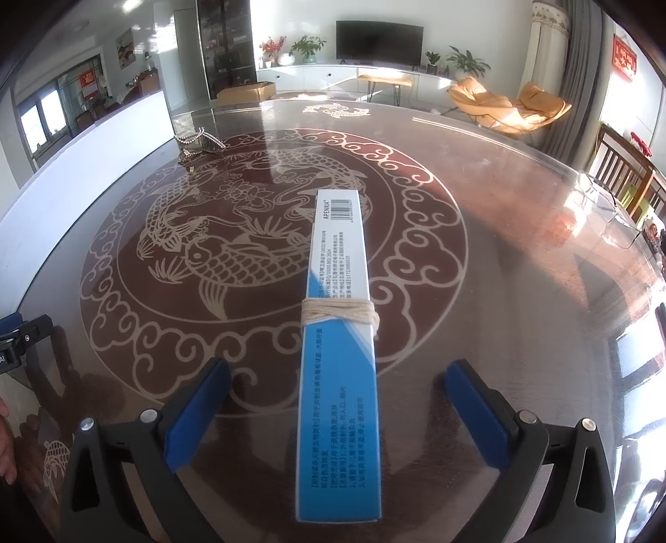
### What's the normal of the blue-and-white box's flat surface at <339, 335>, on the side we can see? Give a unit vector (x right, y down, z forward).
(0.00, -0.68, -0.73)

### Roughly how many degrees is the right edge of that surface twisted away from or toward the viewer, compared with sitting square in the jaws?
0°.

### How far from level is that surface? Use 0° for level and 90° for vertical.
4°.

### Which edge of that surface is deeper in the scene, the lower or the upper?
The upper edge.

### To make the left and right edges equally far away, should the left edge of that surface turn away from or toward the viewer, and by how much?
Turn it 1° away from the viewer.

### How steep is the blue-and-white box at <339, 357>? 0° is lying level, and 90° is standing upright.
6°.

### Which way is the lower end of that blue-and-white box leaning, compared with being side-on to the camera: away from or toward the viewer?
Toward the viewer.

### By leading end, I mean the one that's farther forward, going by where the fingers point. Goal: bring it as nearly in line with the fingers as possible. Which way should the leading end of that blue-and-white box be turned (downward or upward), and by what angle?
Turn it 34° downward.

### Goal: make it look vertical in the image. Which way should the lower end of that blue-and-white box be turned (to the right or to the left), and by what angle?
Turn it 1° to the left.

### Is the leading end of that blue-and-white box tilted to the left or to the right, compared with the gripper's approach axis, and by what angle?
1° to the left.

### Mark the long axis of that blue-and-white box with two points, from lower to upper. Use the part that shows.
<341, 523> and <336, 188>

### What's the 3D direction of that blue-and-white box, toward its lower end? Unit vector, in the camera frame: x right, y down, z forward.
(0.00, 0.71, -0.70)

